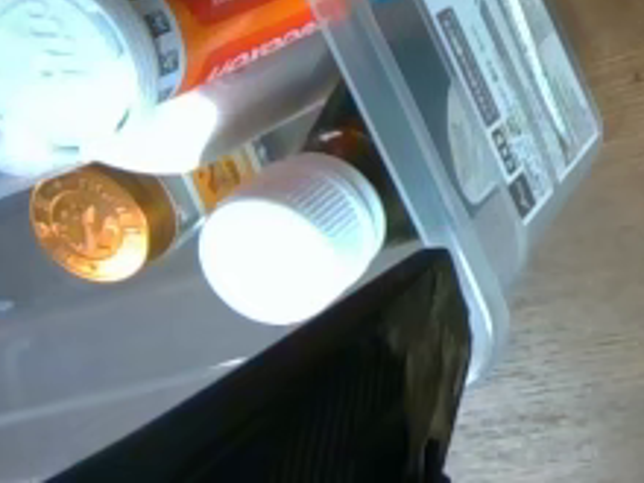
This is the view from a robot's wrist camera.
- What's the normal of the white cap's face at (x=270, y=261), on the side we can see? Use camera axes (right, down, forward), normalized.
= [-0.47, 0.47, -0.75]
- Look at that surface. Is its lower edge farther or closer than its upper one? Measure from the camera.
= farther
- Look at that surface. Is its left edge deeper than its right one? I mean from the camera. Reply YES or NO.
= YES
